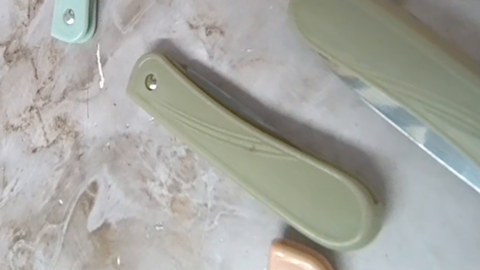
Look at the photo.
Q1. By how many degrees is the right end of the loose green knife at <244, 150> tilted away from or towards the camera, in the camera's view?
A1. towards by 23°

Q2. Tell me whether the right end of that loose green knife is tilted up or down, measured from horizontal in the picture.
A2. down

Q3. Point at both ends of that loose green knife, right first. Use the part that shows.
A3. <371, 243> and <133, 69>

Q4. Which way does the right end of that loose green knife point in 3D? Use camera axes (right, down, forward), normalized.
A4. (0.77, 0.50, -0.39)

